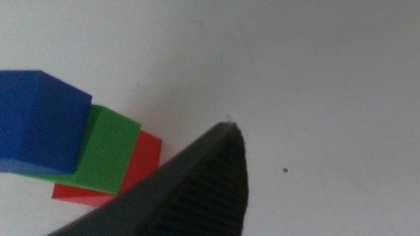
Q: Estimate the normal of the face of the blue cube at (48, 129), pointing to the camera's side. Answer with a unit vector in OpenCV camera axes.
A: x=0.89, y=-0.08, z=-0.45
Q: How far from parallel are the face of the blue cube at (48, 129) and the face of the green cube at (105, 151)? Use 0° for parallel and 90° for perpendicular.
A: 5 degrees.
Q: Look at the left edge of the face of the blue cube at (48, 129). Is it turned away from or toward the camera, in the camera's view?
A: Toward the camera.
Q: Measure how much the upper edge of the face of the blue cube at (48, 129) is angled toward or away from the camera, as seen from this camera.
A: Away from the camera by 5 degrees.
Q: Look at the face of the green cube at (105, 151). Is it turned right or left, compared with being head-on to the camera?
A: Right.
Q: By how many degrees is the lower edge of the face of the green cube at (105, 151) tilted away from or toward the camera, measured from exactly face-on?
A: Away from the camera by 4 degrees.
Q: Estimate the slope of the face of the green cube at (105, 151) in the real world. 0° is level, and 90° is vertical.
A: 85 degrees.
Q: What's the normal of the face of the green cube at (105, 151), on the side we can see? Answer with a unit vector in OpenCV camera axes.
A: x=0.88, y=0.01, z=-0.47
